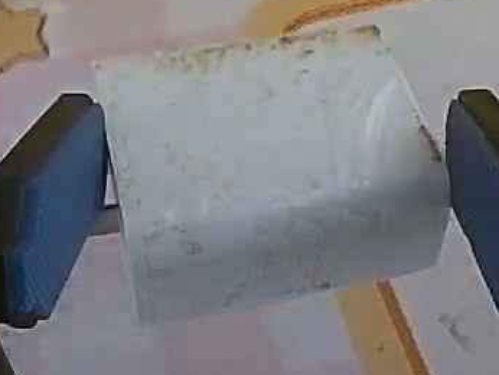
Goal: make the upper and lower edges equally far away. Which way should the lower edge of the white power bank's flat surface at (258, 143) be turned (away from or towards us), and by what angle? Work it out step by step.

Normal (right, down, forward): x=-0.04, y=-0.53, z=-0.85
Result: Turn it 35 degrees away from us

